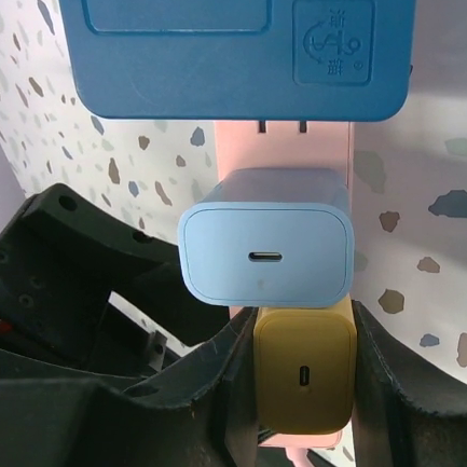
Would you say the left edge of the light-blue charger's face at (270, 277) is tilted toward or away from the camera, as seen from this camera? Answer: Away from the camera
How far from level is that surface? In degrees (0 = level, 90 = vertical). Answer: 38 degrees
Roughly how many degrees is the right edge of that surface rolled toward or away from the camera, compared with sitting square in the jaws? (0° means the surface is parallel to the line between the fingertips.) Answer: Toward the camera by 4 degrees
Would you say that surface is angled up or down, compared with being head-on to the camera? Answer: Down
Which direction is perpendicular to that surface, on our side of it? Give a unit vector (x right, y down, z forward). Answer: [-0.23, 0.32, -0.92]
